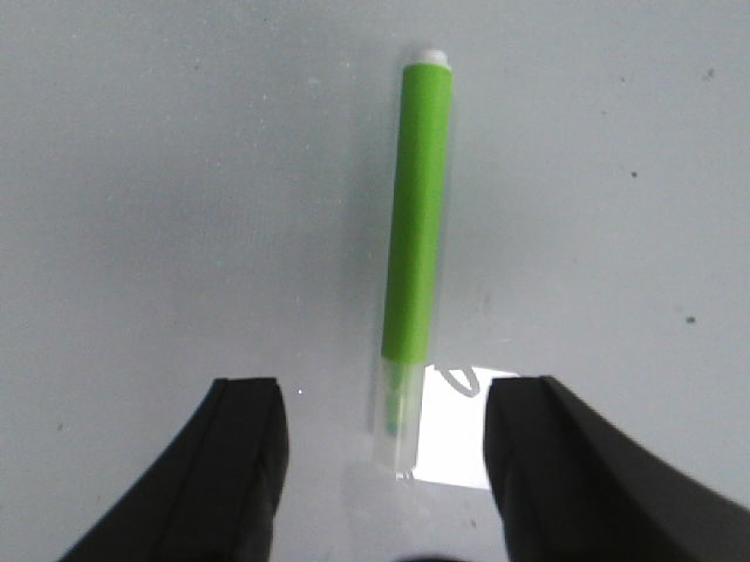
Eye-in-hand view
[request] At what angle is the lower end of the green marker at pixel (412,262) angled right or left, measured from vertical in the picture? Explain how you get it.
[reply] Ends: lower (395,471); upper (431,50)
Result: 5 degrees left
